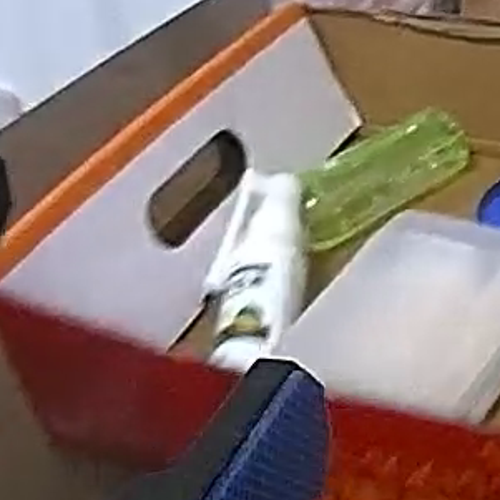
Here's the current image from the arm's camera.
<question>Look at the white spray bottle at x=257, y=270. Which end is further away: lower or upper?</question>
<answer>the upper end</answer>
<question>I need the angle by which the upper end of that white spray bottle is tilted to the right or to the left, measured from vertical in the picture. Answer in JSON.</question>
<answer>{"direction": "right", "degrees": 11}</answer>
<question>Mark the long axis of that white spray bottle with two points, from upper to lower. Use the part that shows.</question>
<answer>x=277, y=170 and x=239, y=371</answer>
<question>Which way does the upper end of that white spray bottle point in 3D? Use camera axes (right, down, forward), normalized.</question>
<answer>[0.15, -0.68, 0.72]</answer>
